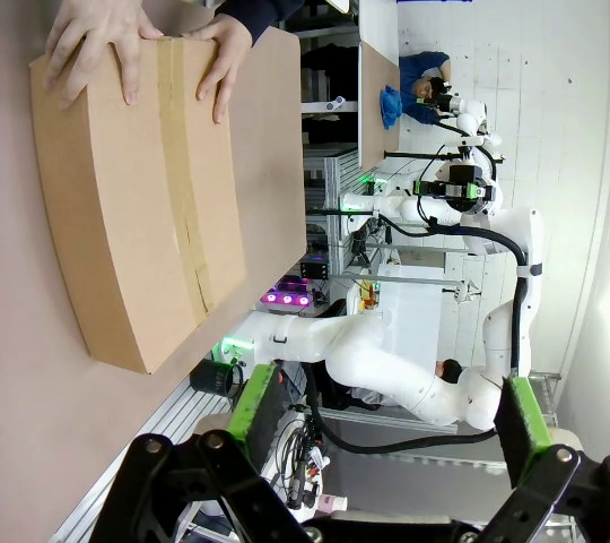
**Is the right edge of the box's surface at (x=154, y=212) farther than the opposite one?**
Yep.

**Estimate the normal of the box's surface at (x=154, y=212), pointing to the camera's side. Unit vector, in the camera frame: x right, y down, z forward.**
(0.93, 0.08, -0.35)

